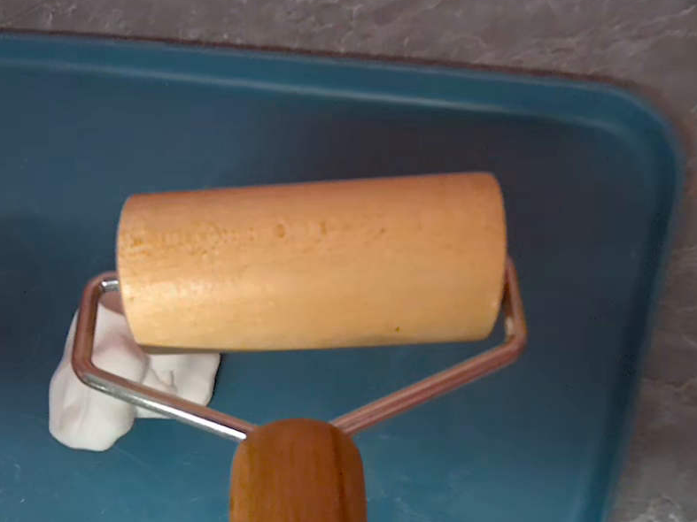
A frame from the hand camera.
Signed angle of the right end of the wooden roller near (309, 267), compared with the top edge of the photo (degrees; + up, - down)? 2
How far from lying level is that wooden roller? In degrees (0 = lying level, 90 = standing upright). 12°
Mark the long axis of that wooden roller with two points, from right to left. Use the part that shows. (506, 259) and (117, 275)
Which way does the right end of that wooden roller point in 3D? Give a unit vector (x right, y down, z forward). [1.00, -0.02, 0.04]
